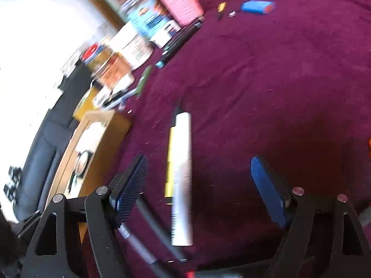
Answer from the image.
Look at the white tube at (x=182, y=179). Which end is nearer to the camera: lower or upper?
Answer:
the lower end
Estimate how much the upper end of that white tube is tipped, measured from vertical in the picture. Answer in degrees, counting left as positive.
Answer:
0
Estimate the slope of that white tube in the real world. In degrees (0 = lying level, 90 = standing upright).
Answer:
1°
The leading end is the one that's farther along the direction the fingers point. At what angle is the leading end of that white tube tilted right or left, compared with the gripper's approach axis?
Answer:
left by 3°
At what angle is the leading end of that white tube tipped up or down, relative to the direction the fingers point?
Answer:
up by 33°
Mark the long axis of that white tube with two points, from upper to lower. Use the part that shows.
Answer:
(x=183, y=112) and (x=183, y=245)
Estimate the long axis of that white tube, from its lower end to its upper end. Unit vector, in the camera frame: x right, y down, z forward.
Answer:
(0.01, -0.84, 0.54)
